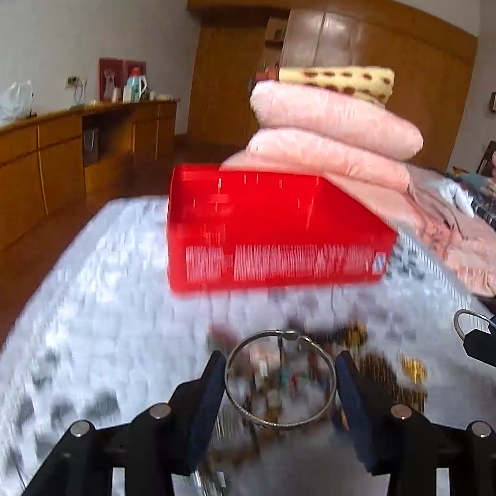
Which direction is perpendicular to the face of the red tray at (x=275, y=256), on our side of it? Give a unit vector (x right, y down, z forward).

(0.21, 0.49, -0.85)

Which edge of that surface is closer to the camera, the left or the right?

the left edge

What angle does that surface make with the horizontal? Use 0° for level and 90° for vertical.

89°

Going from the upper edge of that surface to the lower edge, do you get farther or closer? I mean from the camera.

farther

